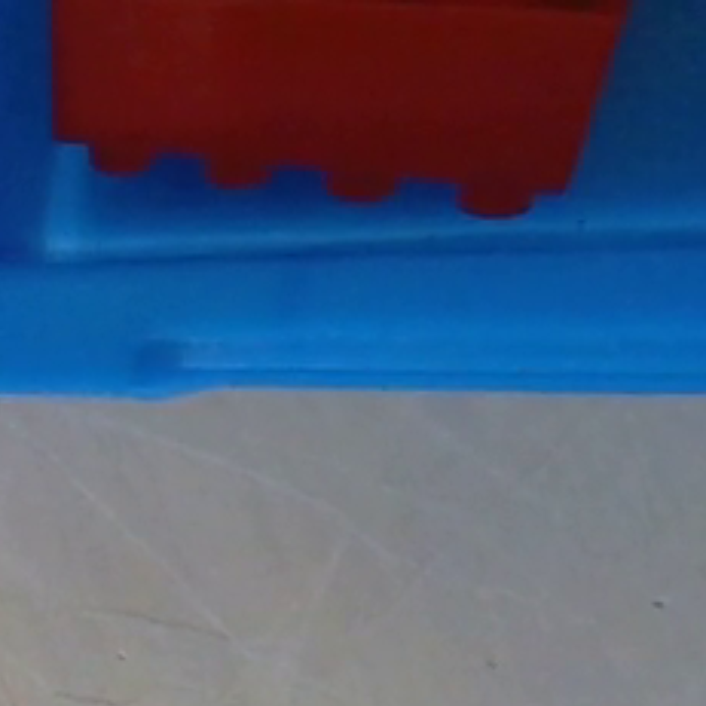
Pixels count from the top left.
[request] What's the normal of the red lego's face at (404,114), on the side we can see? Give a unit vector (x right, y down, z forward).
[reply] (-0.25, 0.53, -0.81)
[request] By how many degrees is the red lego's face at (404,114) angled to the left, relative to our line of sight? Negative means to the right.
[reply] 14
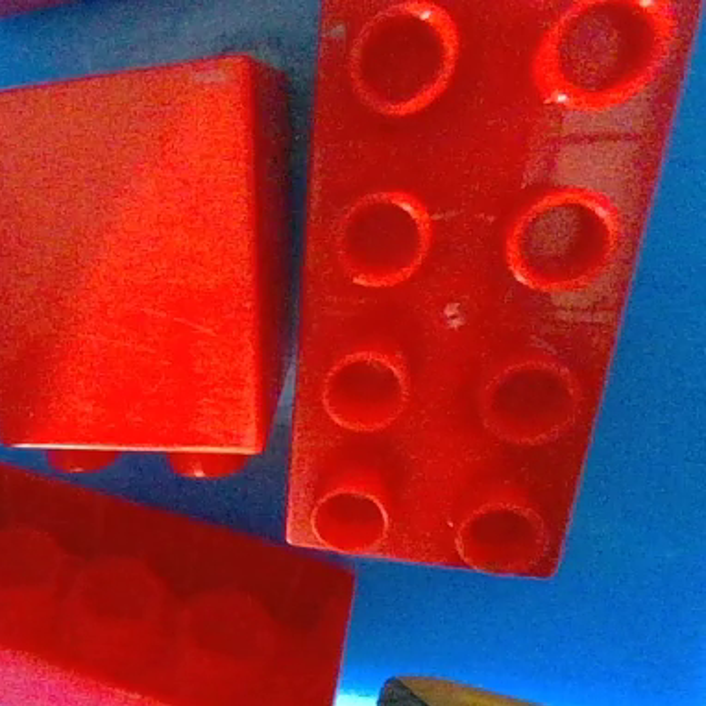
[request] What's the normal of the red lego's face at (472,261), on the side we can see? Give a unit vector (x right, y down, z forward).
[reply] (0.02, 0.29, -0.96)
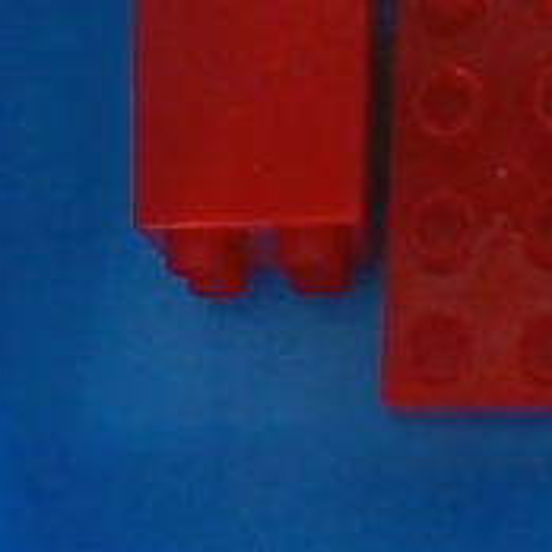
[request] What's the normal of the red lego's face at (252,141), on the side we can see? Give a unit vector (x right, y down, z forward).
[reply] (-0.11, -0.15, -0.98)
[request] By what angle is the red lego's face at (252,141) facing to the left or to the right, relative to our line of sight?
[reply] to the left by 8°
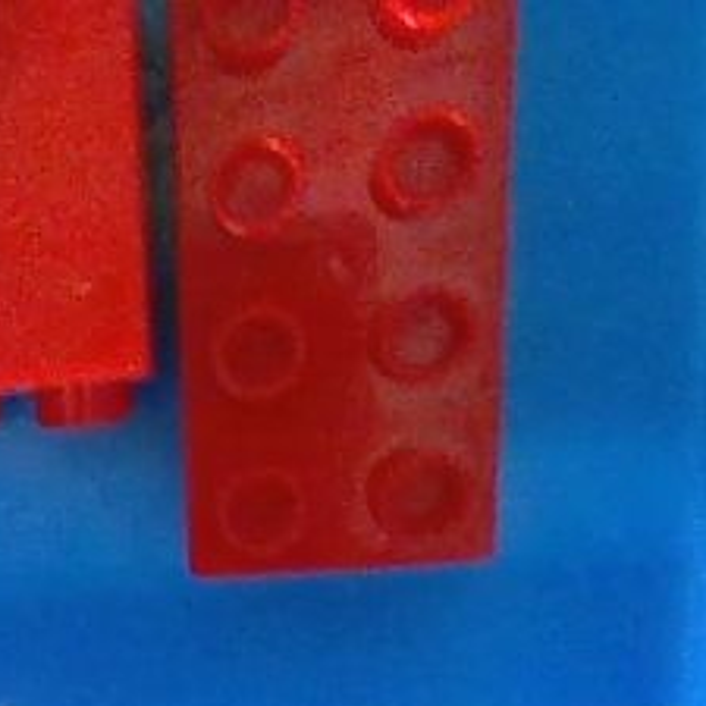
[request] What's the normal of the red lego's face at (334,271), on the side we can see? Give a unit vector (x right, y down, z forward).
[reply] (0.17, 0.06, -0.98)
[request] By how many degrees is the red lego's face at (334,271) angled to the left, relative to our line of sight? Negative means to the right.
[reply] -9
